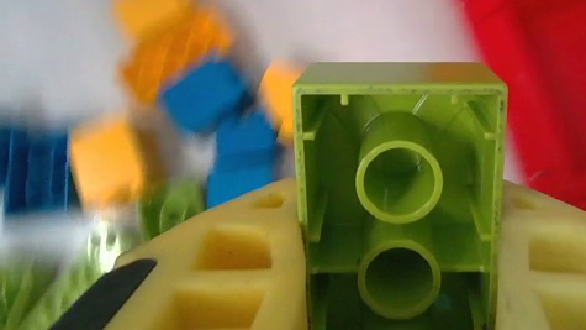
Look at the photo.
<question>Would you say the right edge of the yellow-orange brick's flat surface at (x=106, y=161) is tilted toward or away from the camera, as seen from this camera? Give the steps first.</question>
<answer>Normal (right, down, forward): (-0.17, -0.08, -0.98)
Result: toward the camera</answer>
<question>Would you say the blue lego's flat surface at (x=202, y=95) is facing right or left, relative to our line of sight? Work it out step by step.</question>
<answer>Normal (right, down, forward): (-0.16, -0.13, -0.98)
Result: left</answer>
